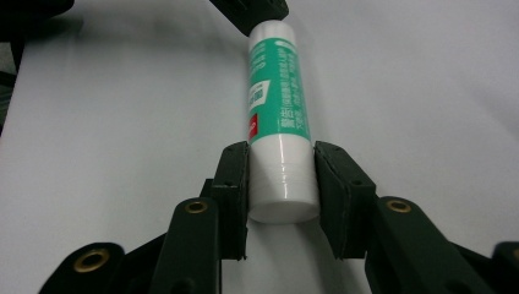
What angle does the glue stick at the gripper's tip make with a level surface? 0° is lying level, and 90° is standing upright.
3 deg
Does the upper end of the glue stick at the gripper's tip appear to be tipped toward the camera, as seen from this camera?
no
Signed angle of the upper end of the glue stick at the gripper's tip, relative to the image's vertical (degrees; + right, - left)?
-5
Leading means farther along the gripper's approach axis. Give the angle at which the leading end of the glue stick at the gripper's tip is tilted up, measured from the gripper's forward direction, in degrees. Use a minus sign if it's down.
43
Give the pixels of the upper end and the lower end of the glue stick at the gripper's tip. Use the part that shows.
(269, 21) and (286, 222)
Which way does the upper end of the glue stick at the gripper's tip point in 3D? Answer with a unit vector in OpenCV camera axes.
(-0.03, -0.87, 0.49)
